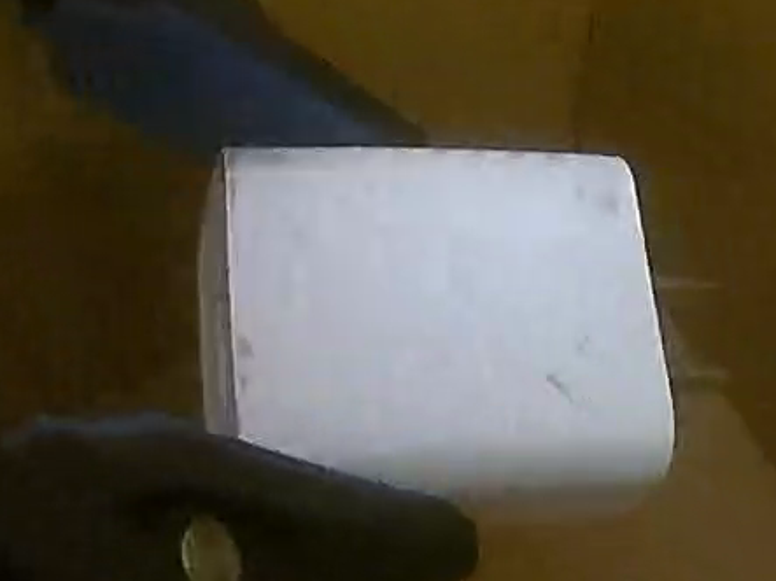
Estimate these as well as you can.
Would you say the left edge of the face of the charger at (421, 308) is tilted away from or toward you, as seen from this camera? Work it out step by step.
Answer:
Normal (right, down, forward): (0.26, -0.45, -0.86)
Result: toward
